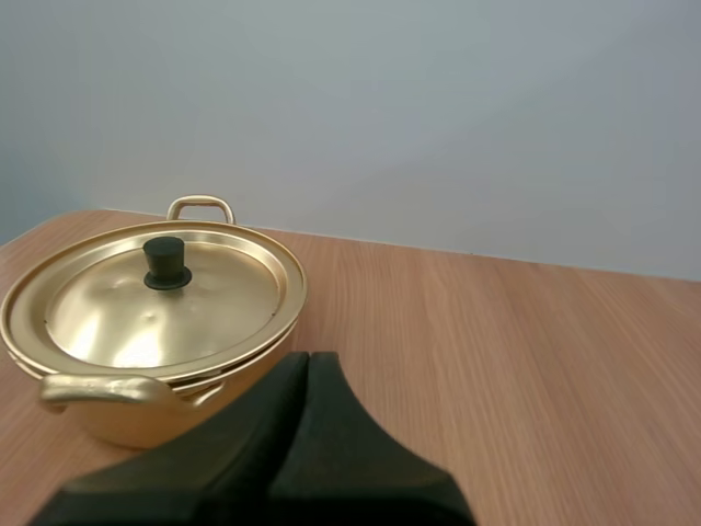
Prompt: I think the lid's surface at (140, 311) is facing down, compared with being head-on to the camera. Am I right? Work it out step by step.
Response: Normal (right, down, forward): [0.10, -0.85, -0.52]
Result: no

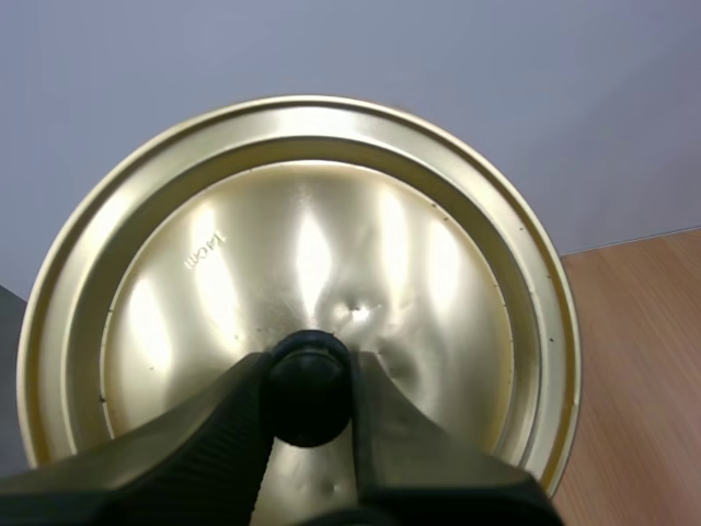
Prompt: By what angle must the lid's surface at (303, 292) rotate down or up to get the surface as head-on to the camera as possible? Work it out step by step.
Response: Normal (right, down, forward): [0.02, -0.07, -1.00]
Result: 0°

